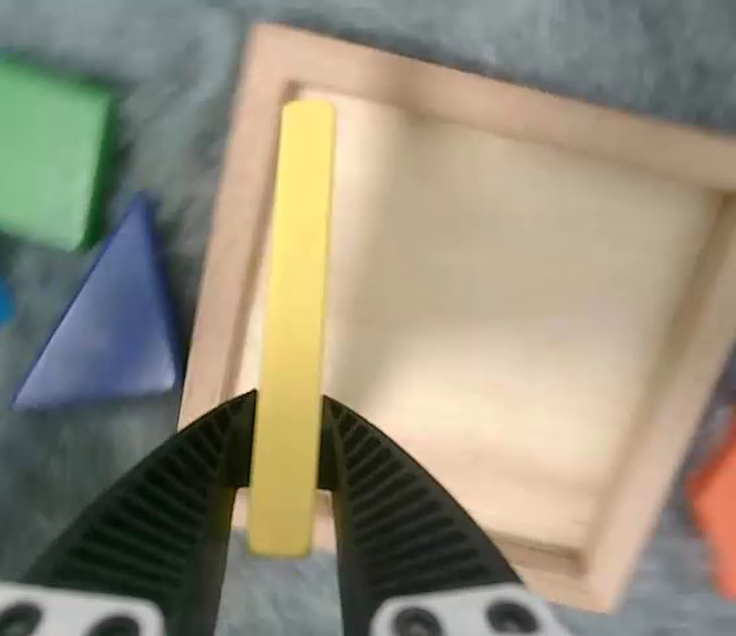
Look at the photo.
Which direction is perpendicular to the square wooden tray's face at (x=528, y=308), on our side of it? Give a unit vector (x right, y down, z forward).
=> [-0.02, 0.24, -0.97]
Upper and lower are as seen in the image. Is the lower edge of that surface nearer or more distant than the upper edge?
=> More distant.
